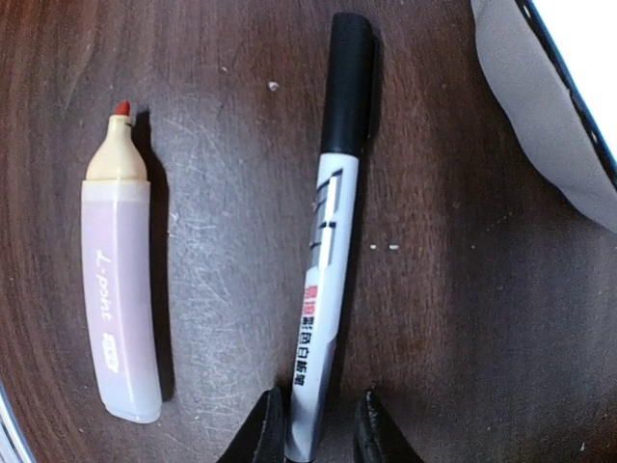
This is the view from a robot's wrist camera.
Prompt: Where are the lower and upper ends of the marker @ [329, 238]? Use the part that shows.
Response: [298, 462] and [355, 14]

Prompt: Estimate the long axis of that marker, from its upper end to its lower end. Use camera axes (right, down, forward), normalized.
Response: (-0.12, 0.99, 0.07)

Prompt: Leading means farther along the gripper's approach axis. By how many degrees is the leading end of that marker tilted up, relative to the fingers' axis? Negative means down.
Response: 70

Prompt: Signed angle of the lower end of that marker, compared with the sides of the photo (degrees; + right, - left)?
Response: -7

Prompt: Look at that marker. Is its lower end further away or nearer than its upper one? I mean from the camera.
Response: further away

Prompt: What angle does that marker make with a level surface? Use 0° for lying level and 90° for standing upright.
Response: 0°

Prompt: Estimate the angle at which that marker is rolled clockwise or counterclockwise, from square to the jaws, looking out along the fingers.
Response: clockwise by 9°

